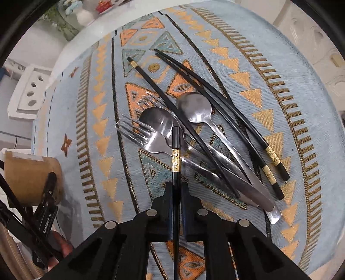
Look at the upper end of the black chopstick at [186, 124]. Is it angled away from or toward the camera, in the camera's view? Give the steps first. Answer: Ends: upper [127, 57]; lower [238, 198]
Axis, lower to upper (right, down, forward): x=-0.54, y=-0.77, z=0.35
Result: Away from the camera.
